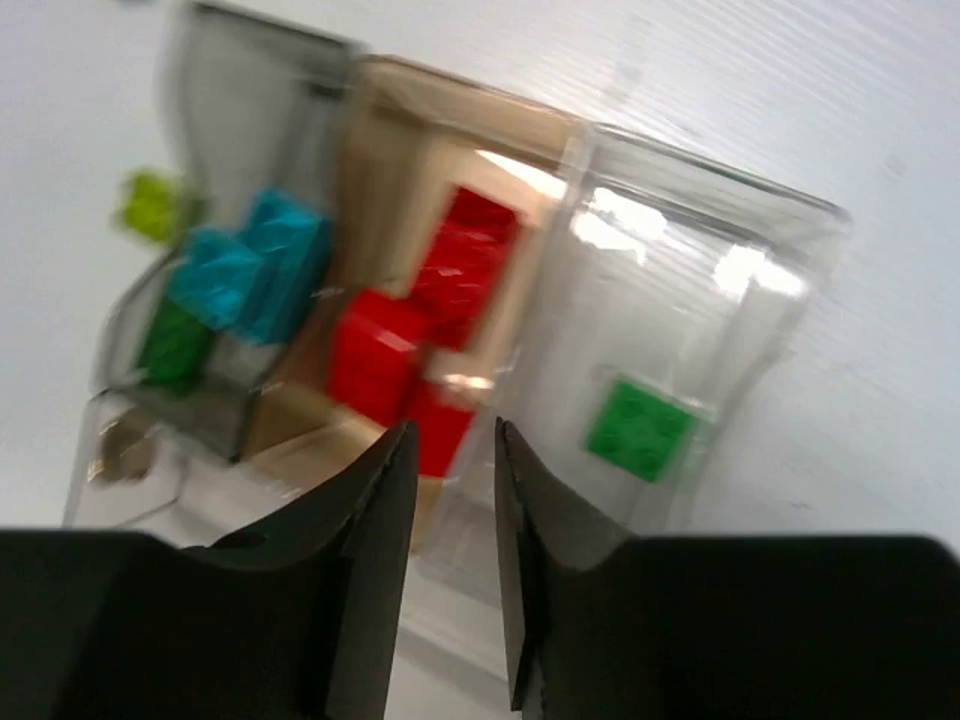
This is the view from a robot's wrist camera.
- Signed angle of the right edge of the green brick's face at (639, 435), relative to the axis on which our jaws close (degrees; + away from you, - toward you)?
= -13
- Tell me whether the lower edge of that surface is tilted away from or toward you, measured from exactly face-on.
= away from me
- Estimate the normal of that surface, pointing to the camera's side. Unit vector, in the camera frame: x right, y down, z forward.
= [-0.23, 0.10, -0.97]
